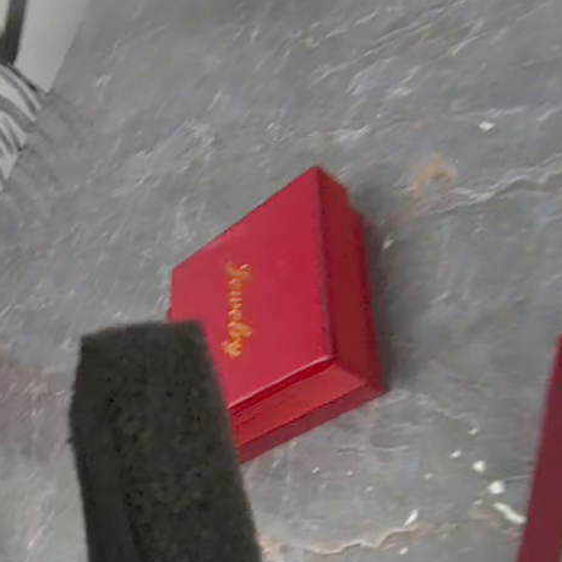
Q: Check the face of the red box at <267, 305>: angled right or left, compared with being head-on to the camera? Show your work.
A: Normal (right, down, forward): (-0.68, -0.43, -0.59)
Result: left
